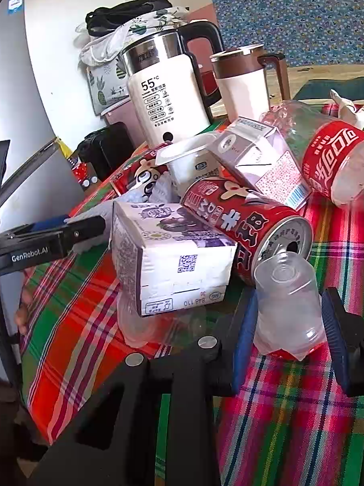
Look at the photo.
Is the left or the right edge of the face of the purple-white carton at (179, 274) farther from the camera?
the right edge
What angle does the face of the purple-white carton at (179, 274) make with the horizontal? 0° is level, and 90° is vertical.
88°
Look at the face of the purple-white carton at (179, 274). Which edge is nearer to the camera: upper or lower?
the upper edge
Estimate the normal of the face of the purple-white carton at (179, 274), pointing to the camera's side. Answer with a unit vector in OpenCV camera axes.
[0.40, 0.40, -0.82]
